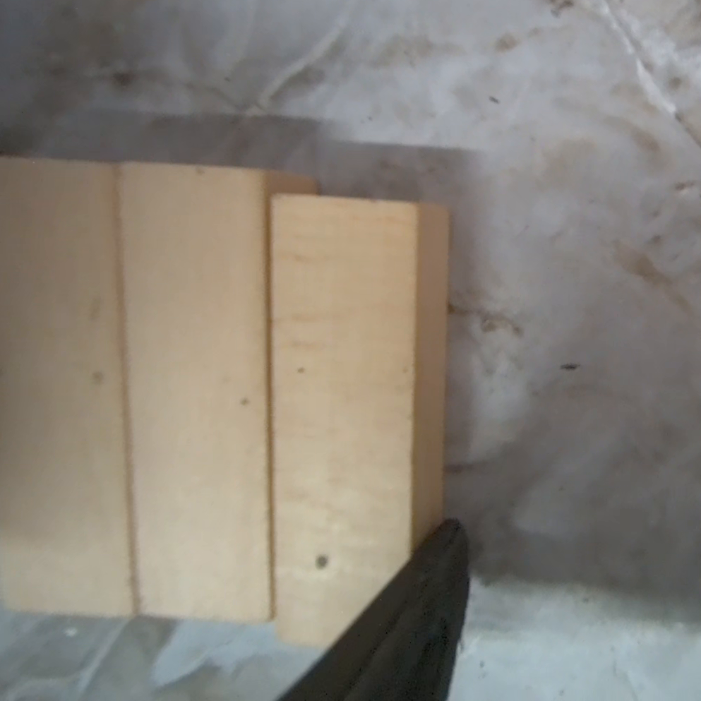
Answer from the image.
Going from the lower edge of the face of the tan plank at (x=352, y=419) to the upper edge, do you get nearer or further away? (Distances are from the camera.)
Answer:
nearer
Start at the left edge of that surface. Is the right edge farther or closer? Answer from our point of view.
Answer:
closer
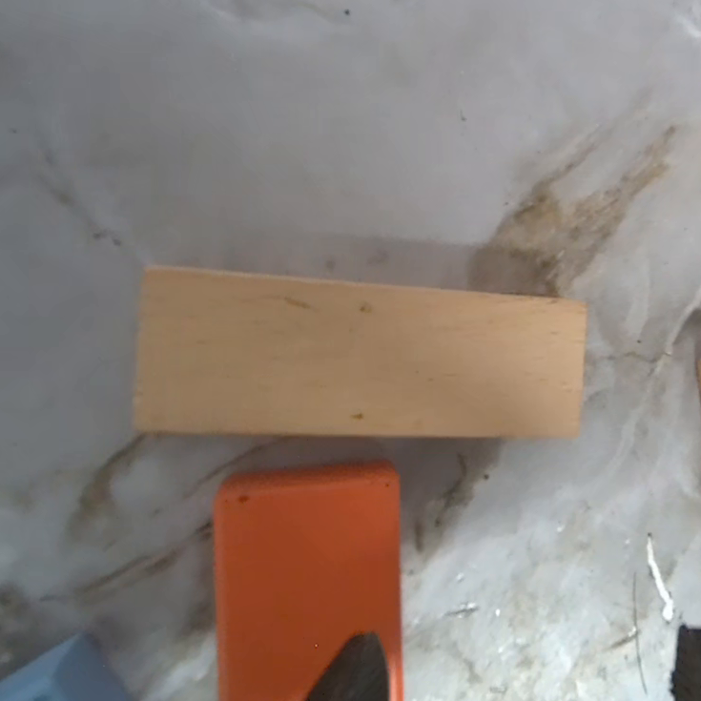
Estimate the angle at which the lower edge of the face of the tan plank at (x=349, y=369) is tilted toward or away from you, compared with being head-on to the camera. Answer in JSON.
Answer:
{"direction": "away", "degrees": 7}
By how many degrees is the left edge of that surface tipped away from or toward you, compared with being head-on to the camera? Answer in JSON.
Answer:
{"direction": "toward", "degrees": 2}
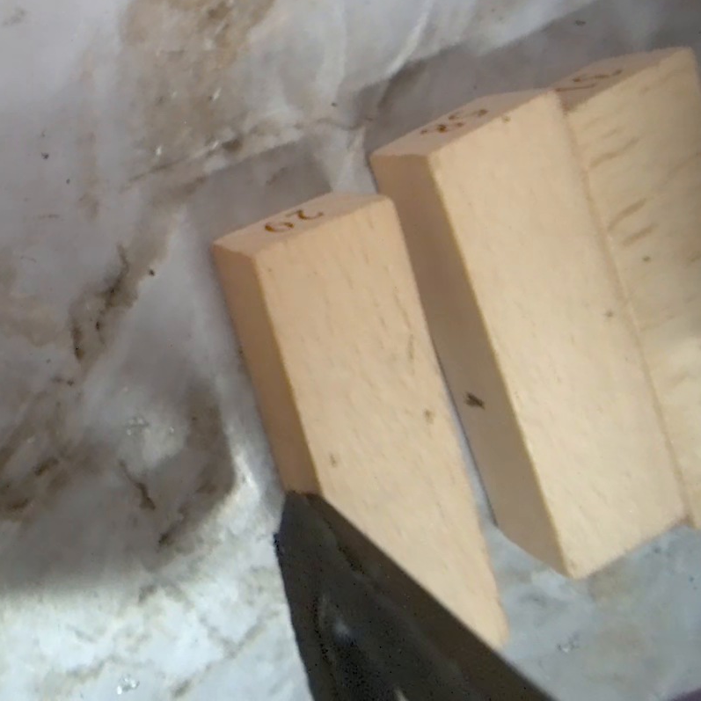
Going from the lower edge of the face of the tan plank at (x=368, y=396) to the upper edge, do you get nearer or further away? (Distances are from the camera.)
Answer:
nearer
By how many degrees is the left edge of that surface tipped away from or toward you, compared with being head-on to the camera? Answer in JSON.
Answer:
{"direction": "toward", "degrees": 38}
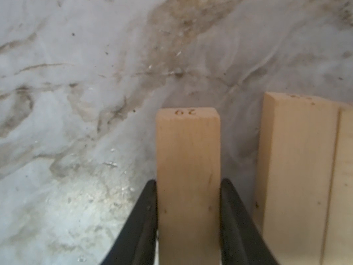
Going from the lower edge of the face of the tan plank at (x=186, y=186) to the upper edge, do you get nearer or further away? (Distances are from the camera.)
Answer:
nearer
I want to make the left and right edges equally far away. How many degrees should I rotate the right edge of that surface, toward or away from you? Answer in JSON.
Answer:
{"turn": "none", "degrees": 0}
